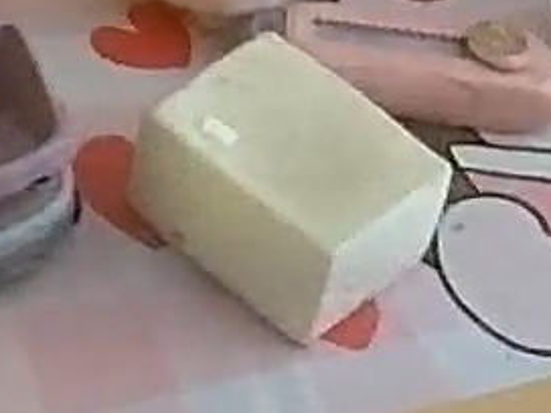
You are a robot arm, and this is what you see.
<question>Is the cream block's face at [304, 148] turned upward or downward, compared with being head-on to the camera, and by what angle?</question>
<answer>Up by 45°</answer>
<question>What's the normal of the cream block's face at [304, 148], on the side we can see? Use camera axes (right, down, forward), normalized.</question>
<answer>x=0.17, y=-0.67, z=-0.73</answer>
